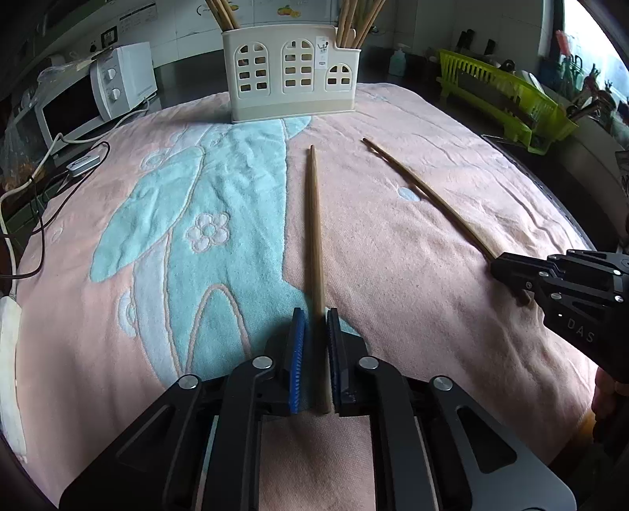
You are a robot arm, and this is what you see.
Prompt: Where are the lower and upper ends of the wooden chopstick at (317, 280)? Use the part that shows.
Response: (323, 413) and (311, 145)

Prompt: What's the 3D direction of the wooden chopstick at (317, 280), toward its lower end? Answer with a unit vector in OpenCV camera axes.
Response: x=0.03, y=0.80, z=-0.60

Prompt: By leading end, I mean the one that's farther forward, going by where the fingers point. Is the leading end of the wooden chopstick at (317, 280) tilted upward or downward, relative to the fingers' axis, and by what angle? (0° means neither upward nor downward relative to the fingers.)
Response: Upward by 38 degrees

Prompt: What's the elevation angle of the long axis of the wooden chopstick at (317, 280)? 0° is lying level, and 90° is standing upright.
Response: 1 degree

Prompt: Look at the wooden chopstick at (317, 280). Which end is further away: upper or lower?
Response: The upper end

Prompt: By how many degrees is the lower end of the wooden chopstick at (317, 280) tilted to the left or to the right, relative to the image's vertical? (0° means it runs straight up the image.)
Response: To the right by 3 degrees

